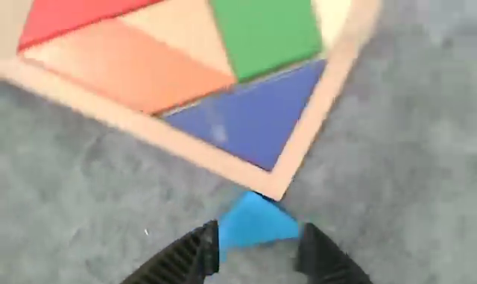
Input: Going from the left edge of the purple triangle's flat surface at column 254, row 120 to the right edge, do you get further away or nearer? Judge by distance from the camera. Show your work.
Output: Normal (right, down, forward): x=0.10, y=0.13, z=-0.99
Result: Further away
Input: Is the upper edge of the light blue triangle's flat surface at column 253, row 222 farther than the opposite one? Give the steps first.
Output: Normal (right, down, forward): x=0.09, y=0.09, z=-0.99
Result: Nope
